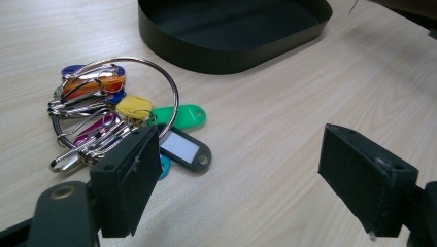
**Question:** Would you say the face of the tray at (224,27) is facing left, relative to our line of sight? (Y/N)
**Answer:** N

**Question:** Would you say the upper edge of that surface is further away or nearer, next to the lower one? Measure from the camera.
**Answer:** further away

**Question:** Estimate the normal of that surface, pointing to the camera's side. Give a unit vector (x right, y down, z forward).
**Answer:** x=0.23, y=-0.58, z=-0.79

